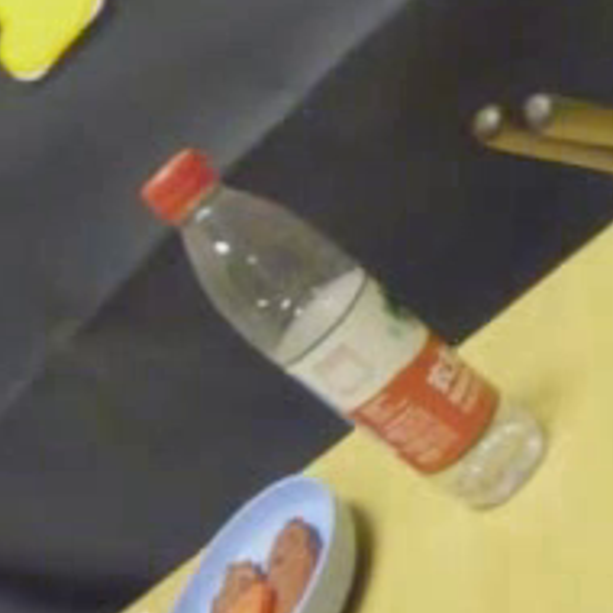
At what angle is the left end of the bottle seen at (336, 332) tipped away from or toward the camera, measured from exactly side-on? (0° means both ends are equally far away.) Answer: 10 deg toward.
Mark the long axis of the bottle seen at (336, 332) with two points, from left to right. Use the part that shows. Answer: (165, 168) and (522, 484)
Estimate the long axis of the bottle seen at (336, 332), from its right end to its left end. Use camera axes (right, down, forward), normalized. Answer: [-0.71, -0.70, -0.13]
